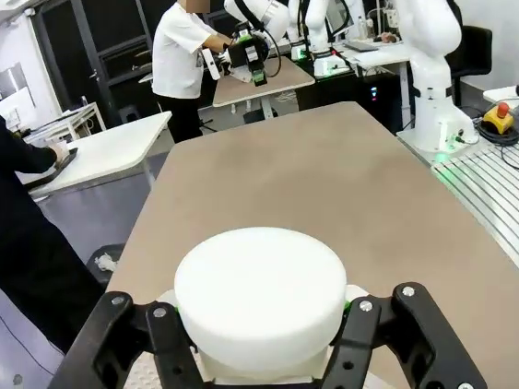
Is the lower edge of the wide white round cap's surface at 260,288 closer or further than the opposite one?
closer
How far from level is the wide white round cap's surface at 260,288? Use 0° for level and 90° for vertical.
8 degrees
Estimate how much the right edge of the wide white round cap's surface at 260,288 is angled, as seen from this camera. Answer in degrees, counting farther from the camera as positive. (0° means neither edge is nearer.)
-8
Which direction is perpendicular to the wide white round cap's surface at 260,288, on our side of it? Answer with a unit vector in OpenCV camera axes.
(-0.10, -0.84, -0.53)
